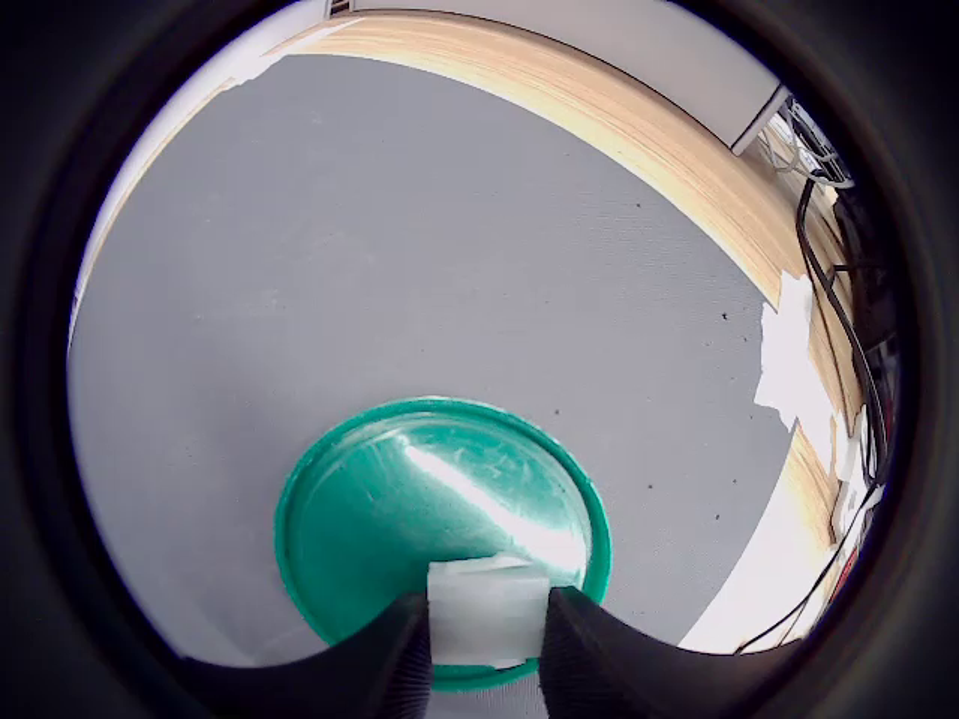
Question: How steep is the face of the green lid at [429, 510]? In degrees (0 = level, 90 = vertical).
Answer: 1°

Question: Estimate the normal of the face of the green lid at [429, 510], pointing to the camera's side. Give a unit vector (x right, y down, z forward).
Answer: [0.09, -0.24, -0.97]

